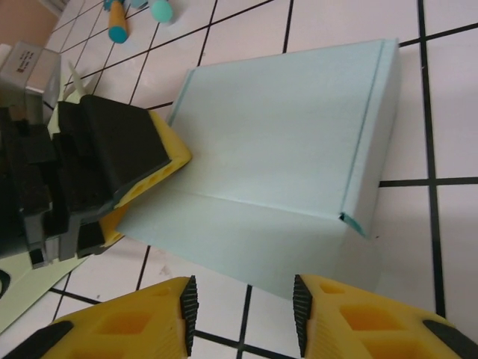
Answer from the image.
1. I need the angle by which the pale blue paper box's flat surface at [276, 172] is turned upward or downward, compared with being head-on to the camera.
27° up
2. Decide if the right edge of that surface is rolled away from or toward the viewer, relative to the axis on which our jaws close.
toward
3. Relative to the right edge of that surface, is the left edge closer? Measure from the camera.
no
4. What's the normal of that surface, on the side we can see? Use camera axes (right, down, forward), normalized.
[-0.50, -0.40, -0.77]
